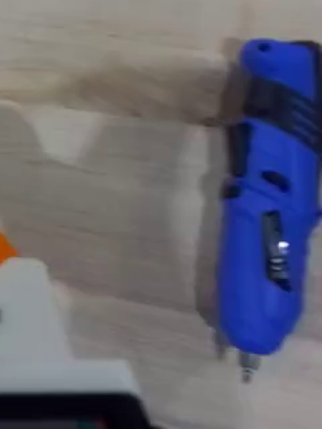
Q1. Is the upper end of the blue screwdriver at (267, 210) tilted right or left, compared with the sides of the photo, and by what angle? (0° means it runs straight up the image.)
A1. 5° right

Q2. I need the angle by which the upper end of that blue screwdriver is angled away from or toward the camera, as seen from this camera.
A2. 2° toward the camera

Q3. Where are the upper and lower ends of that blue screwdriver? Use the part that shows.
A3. (283, 37) and (251, 383)

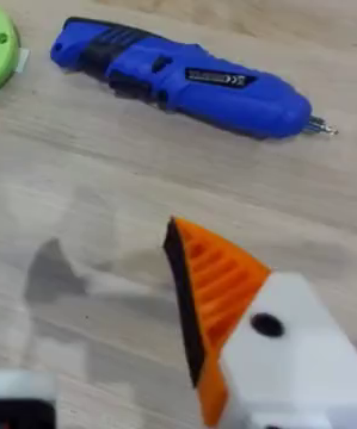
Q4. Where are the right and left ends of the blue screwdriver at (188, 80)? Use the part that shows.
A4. (335, 135) and (57, 31)

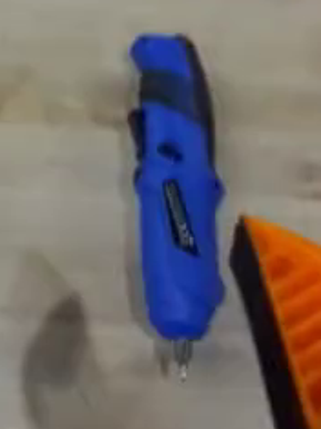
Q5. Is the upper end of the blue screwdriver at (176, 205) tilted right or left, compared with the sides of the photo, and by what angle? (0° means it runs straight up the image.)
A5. 3° left

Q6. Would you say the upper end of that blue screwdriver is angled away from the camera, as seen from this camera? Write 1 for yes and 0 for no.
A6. 1

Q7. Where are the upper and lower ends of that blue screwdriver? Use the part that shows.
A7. (166, 33) and (186, 378)

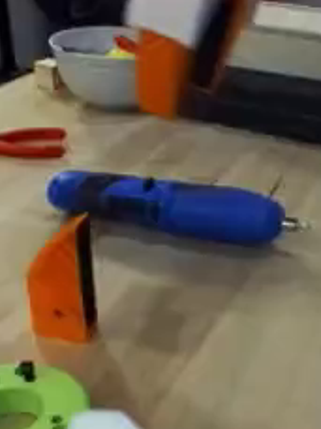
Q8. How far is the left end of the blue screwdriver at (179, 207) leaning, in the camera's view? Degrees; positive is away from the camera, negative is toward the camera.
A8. 20

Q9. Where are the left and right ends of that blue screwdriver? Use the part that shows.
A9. (48, 185) and (304, 228)

